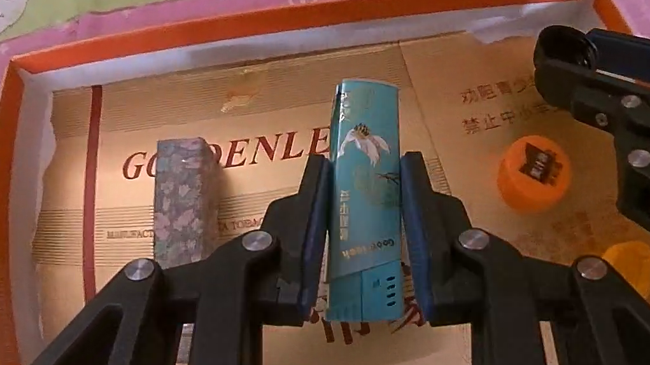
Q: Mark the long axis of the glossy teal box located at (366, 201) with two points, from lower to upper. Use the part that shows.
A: (363, 321) and (369, 80)
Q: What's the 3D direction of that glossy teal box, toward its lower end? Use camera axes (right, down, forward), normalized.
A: x=-0.07, y=0.94, z=-0.33
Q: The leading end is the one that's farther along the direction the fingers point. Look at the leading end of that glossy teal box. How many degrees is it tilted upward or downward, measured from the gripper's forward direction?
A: Upward by 38°.
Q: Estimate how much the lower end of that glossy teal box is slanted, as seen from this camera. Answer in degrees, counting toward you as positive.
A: 19
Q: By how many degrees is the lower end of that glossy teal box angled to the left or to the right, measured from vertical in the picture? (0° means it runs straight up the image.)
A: To the left by 1°.
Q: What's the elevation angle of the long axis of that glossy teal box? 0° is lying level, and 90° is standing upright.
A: 3°.
